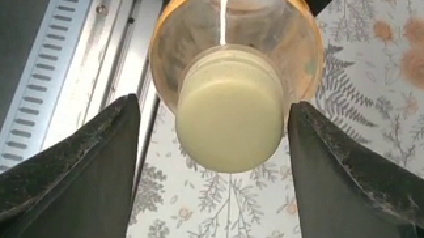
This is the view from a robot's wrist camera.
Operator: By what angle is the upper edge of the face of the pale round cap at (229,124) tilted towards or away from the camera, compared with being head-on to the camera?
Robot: Towards the camera by 26°
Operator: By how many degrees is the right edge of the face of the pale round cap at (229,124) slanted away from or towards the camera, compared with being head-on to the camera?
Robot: Away from the camera by 1°
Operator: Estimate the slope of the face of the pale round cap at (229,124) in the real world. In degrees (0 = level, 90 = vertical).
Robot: 42°
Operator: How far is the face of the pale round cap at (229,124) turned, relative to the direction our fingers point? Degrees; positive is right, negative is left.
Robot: 1
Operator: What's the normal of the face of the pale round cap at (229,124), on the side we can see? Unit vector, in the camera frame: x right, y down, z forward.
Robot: x=-0.01, y=0.43, z=-0.90
